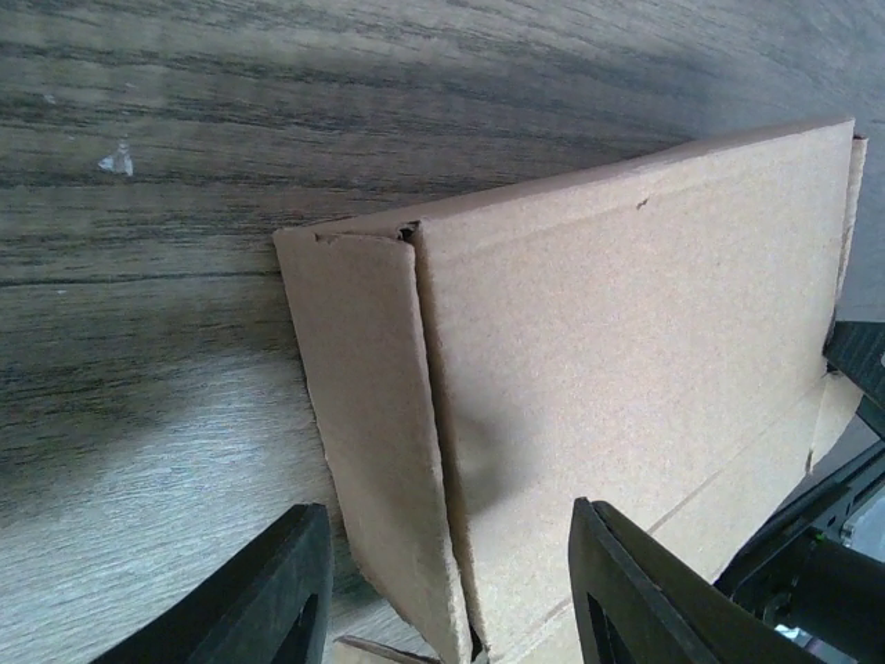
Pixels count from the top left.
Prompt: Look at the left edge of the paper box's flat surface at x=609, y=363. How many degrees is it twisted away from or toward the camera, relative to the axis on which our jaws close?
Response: 38° toward

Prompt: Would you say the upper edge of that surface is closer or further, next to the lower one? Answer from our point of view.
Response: closer

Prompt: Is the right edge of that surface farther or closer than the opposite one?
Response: farther

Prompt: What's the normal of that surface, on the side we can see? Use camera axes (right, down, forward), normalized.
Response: [0.61, 0.14, -0.78]

